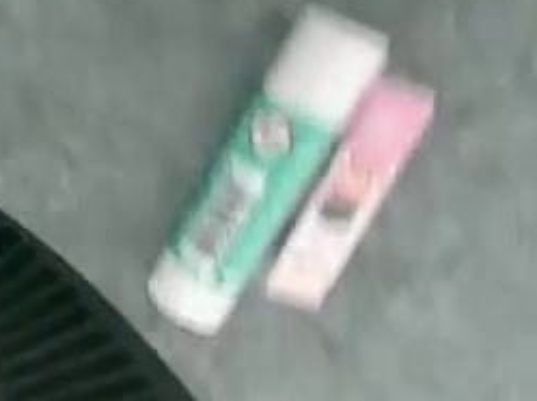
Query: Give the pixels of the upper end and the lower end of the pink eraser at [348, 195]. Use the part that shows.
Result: [412, 81] and [285, 305]
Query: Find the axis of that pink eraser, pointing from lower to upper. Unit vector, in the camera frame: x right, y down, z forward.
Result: [0.45, -0.87, -0.22]
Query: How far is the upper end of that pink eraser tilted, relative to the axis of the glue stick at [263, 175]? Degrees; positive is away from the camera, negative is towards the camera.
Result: -4
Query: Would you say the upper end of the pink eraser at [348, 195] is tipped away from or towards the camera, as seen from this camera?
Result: towards
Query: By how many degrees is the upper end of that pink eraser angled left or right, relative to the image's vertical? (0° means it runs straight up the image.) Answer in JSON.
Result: {"direction": "right", "degrees": 29}
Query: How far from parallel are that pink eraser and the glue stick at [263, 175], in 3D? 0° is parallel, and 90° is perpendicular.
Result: 4 degrees
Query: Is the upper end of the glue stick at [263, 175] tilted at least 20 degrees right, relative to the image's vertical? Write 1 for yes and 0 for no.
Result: 1
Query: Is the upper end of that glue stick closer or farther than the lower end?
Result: closer
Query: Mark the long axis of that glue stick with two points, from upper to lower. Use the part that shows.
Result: [353, 23] and [175, 322]
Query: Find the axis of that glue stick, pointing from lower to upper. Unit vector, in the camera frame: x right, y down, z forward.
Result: [0.49, -0.86, -0.17]
